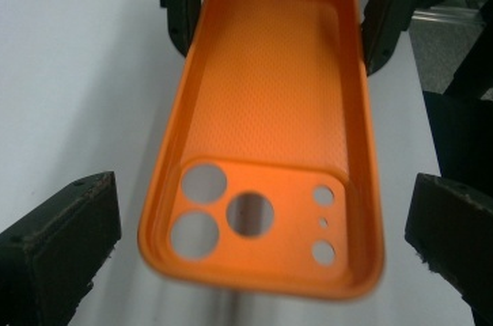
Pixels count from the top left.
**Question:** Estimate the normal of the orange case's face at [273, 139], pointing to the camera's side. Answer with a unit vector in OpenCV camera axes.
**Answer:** x=0.04, y=-0.46, z=-0.89

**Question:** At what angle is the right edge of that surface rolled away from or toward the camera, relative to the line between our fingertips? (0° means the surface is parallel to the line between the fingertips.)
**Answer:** 1 degree away

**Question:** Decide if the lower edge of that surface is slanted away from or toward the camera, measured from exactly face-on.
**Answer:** toward

